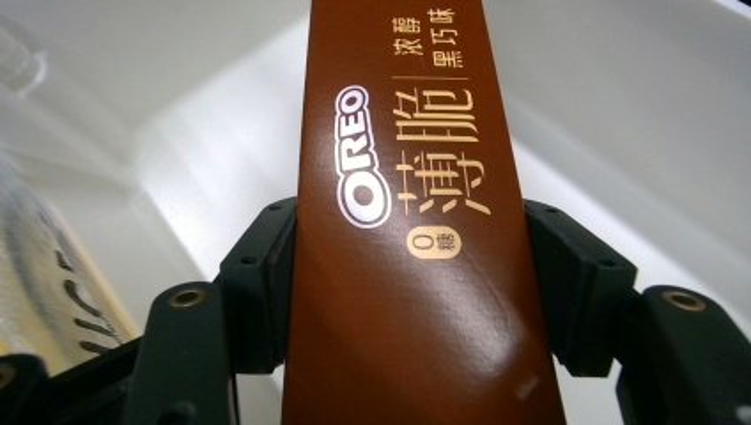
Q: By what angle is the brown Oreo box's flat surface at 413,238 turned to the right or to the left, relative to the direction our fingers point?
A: 0 degrees
